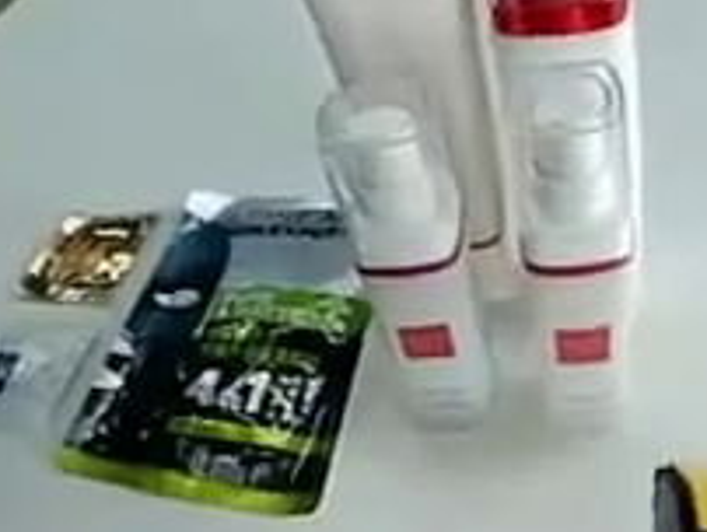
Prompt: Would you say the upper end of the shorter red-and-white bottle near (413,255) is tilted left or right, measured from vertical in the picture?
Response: Left

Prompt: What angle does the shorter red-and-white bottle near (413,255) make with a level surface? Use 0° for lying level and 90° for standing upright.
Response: 84°

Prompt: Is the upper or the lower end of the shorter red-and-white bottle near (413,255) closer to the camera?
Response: The upper end

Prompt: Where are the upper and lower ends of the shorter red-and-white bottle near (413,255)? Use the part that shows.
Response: (361,83) and (459,428)

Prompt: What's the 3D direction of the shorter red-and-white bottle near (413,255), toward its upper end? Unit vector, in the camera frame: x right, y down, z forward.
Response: (-0.26, -0.75, -0.61)

